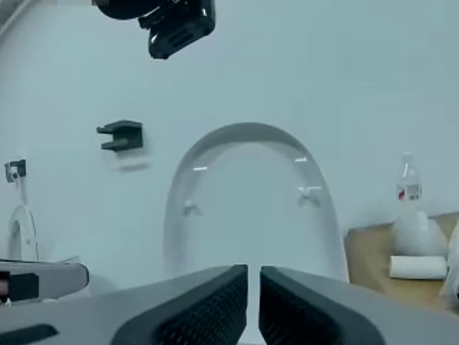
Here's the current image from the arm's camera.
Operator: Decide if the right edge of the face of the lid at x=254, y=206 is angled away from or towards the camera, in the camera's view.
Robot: towards
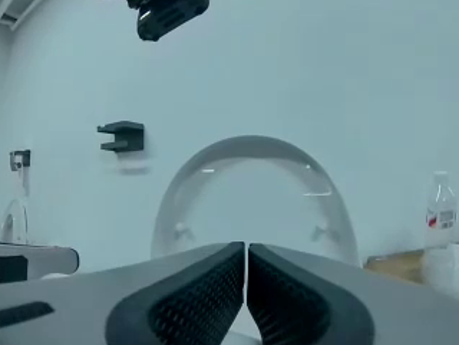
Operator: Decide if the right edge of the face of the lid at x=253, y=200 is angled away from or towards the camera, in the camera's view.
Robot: towards
